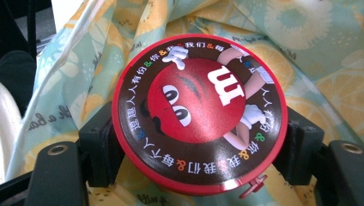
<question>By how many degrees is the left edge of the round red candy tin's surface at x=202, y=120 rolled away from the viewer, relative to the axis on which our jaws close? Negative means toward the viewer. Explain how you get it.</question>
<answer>Normal (right, down, forward): [0.03, -0.42, -0.91]
Line between the fingertips: [1.00, 0.01, 0.01]
Result: -1</answer>
